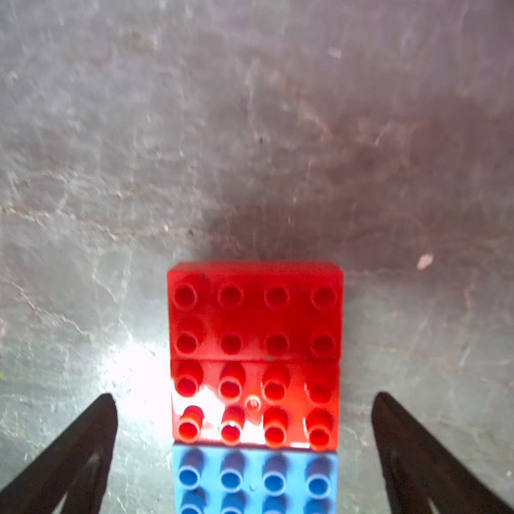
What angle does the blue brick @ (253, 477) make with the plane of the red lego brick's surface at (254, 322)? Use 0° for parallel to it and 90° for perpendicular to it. 0°
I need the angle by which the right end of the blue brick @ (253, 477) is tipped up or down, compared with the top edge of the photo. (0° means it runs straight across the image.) down by 4°
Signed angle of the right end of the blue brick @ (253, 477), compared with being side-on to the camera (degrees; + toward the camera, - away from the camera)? 0
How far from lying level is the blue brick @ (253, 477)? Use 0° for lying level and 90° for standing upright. 0°
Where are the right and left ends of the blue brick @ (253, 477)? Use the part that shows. (339, 484) and (169, 471)
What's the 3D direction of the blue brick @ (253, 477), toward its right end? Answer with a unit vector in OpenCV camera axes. [1.00, 0.03, -0.01]
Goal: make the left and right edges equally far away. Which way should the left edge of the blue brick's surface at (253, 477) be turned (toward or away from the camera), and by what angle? turn it toward the camera by 3°
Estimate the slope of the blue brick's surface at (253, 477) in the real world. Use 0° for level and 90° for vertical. 0°
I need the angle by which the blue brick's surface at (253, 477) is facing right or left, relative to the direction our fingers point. left by 3°
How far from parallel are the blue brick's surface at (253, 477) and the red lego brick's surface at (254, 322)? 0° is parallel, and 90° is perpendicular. 0°
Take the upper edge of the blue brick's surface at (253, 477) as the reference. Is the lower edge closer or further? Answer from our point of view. further
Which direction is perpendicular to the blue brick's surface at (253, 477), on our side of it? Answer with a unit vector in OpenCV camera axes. [-0.02, 0.16, -0.99]
